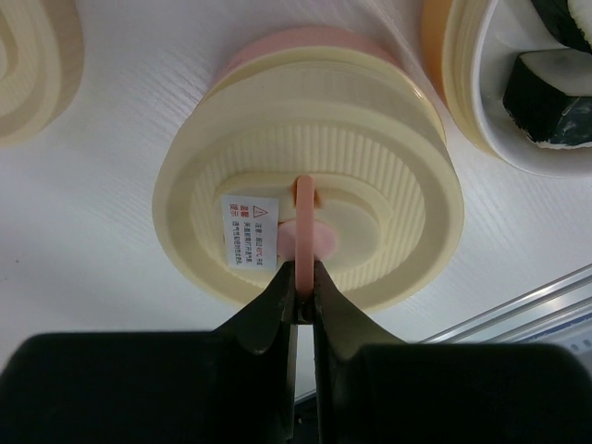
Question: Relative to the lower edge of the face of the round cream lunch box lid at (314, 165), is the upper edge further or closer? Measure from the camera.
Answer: closer

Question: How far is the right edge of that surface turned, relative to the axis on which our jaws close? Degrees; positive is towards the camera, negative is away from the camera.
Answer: 0

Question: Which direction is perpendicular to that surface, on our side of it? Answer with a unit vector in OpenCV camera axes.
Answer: (-0.02, 0.70, -0.72)

